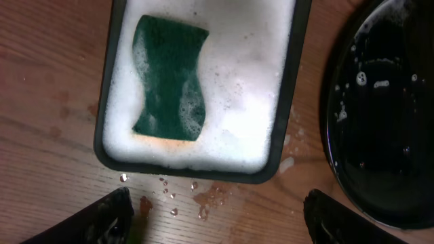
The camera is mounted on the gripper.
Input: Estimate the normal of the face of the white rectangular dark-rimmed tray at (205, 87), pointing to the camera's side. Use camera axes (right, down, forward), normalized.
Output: (0.21, 0.12, -0.97)
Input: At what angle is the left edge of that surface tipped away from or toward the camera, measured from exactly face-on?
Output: toward by 9 degrees
